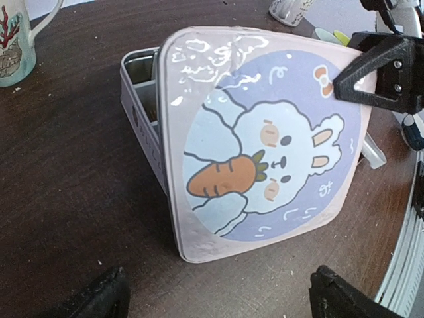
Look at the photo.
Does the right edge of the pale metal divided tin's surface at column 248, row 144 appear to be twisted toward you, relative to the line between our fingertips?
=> No.
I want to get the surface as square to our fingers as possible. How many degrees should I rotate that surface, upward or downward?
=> Turn it 2° upward.
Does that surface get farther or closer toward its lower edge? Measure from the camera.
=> Farther.
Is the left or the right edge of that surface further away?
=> The right edge.
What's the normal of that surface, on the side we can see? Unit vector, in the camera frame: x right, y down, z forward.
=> x=0.28, y=0.40, z=-0.87
